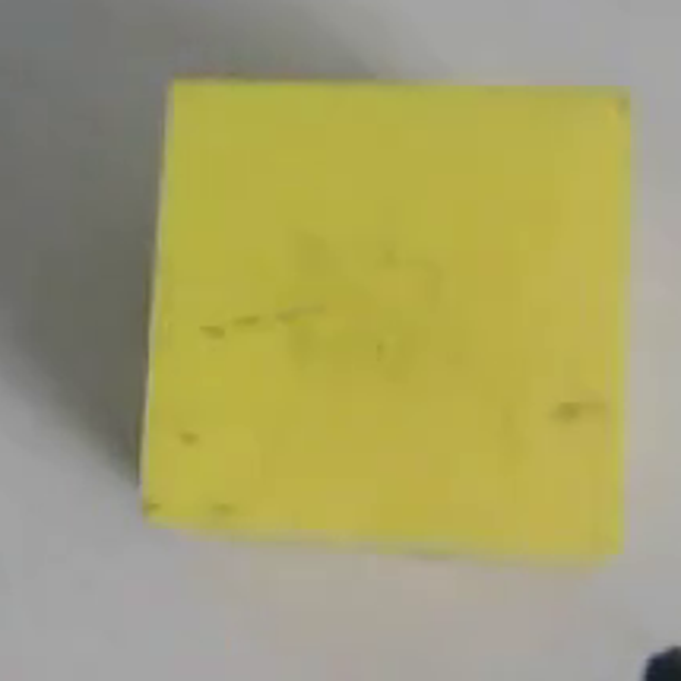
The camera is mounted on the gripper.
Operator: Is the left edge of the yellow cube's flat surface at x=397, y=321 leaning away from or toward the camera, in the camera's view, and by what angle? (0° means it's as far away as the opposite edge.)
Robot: 0°
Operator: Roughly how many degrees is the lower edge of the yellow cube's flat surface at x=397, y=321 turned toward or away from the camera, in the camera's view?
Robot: toward the camera by 11°
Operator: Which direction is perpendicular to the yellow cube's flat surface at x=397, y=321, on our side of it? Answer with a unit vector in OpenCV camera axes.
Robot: (-0.04, -0.18, -0.98)
